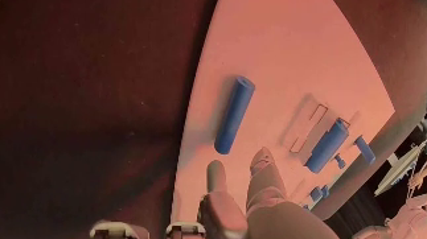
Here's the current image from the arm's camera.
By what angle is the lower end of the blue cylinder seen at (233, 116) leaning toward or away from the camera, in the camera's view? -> 26 degrees away
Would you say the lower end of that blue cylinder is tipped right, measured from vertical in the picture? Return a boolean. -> false
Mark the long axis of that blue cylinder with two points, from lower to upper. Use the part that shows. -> (219, 153) and (248, 79)
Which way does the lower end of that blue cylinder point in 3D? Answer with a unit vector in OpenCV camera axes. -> x=-0.32, y=0.82, z=0.47
